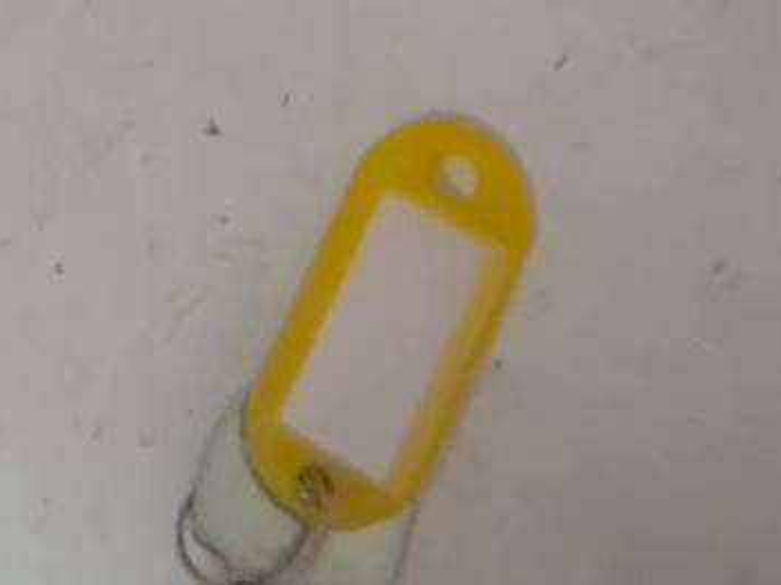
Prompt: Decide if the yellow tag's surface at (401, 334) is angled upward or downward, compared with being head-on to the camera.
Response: up

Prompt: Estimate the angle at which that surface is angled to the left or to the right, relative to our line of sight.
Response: 8 deg right

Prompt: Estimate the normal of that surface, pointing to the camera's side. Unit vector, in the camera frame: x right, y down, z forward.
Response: (0.14, -0.18, -0.97)

